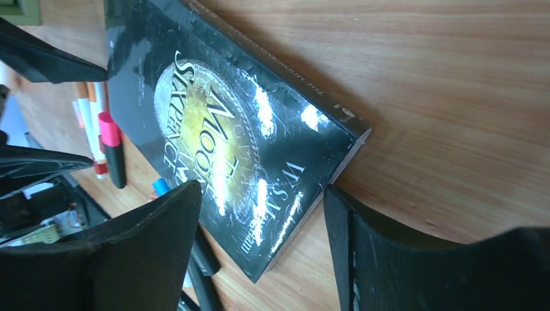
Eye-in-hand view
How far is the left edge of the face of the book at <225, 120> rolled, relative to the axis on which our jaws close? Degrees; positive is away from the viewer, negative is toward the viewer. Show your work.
Normal (right, down, forward): (-0.63, 0.30, -0.72)
Line between the fingertips: (1.00, -0.01, -0.01)
Result: 39
